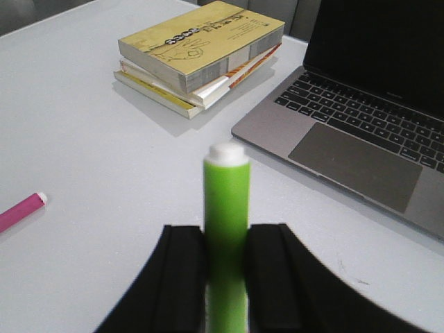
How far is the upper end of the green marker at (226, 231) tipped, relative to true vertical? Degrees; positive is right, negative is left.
-4
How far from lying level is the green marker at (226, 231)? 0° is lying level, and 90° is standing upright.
62°
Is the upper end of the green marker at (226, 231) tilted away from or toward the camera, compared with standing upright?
Away
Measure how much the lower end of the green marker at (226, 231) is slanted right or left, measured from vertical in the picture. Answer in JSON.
{"direction": "right", "degrees": 1}
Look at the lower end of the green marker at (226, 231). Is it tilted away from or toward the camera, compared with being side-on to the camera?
Away
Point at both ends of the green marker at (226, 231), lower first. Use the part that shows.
(228, 332) and (224, 143)
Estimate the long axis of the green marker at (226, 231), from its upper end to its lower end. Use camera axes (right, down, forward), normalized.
[0.02, 0.94, 0.33]
